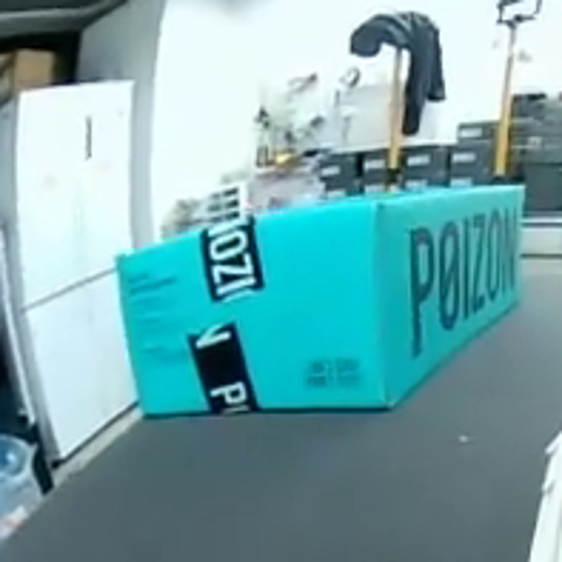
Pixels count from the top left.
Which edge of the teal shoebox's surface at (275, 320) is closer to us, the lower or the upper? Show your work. Normal (right, down, forward): x=-0.55, y=0.20, z=-0.81
Result: The upper edge.
